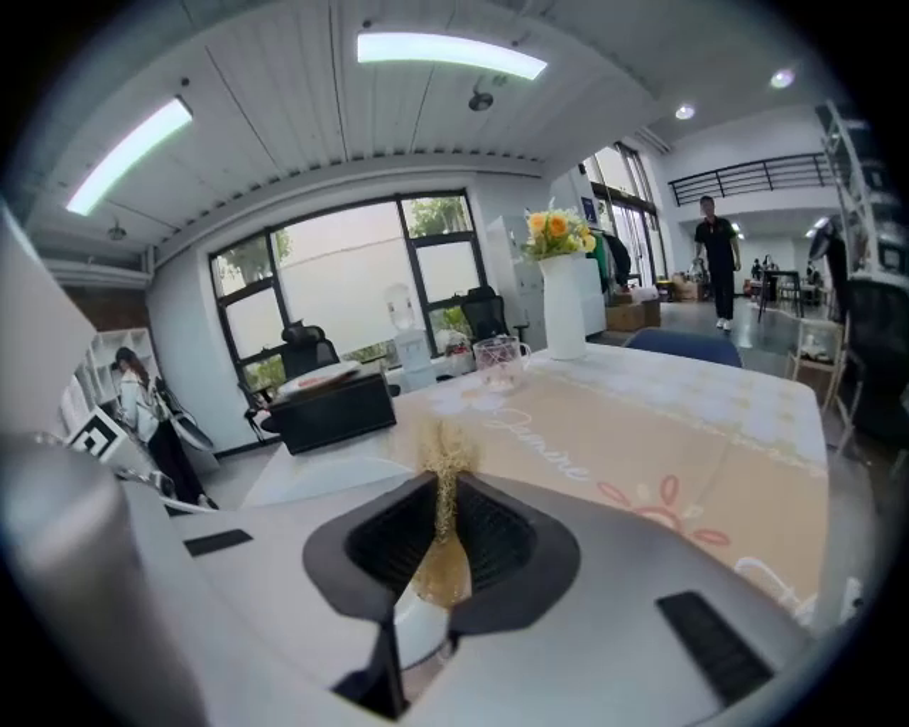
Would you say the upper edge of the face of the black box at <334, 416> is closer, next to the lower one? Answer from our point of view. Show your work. Normal (right, down, forward): (0.33, 0.18, -0.93)
Result: Yep
